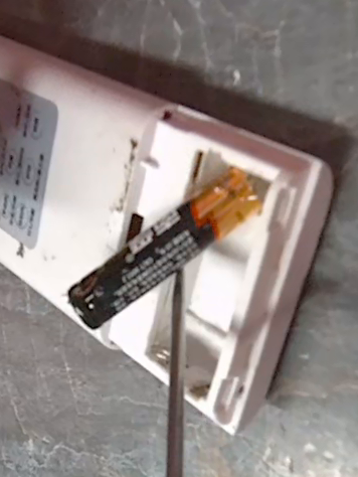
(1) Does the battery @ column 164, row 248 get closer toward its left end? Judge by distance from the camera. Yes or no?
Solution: No
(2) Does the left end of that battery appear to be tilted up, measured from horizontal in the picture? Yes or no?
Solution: No
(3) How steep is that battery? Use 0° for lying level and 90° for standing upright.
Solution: 21°
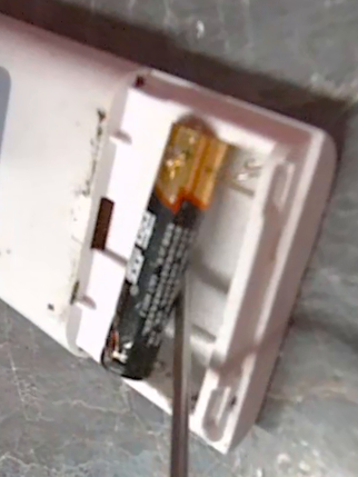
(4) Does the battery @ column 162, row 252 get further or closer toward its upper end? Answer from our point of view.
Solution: Closer
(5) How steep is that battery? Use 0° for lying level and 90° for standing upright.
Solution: 0°
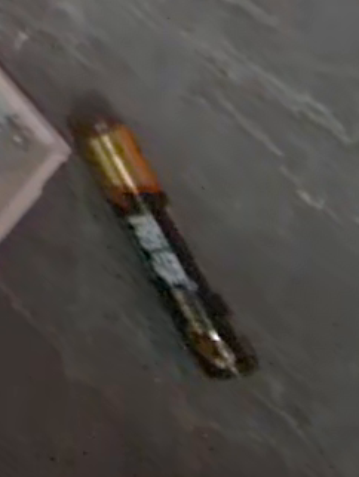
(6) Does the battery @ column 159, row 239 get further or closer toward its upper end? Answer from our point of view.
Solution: Closer
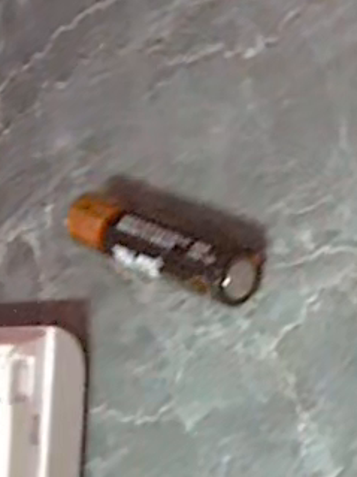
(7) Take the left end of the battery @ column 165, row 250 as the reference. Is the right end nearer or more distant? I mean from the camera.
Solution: Nearer
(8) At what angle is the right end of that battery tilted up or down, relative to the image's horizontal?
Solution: 21° down
